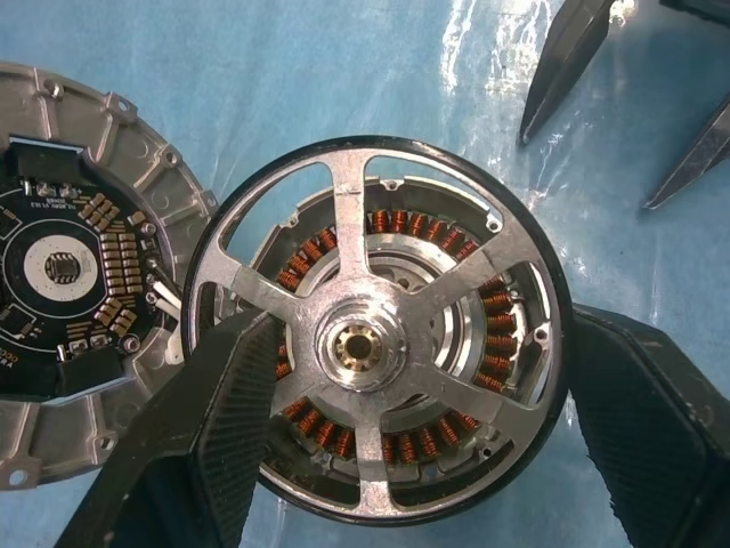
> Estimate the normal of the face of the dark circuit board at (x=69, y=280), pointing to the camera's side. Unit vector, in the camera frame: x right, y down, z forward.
[0.80, -0.15, -0.58]
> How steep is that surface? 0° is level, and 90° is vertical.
64°.
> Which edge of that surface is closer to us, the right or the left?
The left edge.
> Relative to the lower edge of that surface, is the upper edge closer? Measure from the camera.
No.
